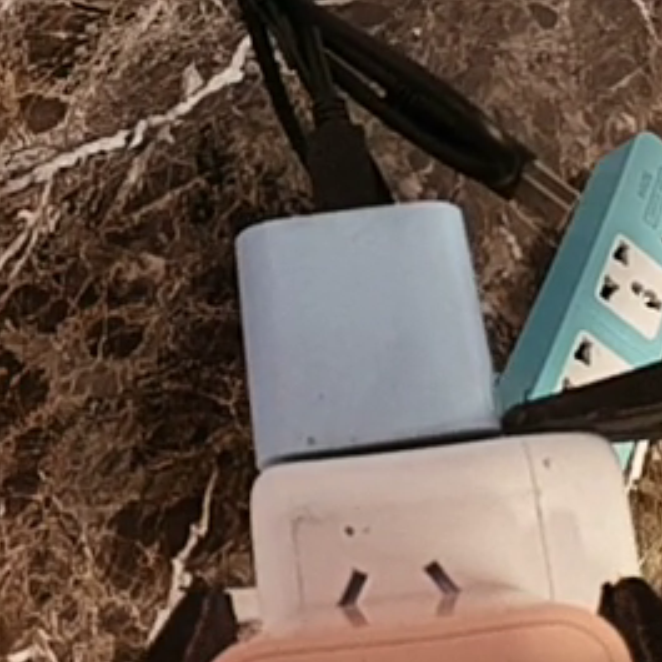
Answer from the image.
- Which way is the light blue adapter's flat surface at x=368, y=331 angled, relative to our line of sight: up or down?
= Up
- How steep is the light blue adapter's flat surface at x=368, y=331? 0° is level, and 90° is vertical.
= 24 degrees
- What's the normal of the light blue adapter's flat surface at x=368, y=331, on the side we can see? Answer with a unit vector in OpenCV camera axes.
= x=-0.04, y=-0.27, z=-0.96
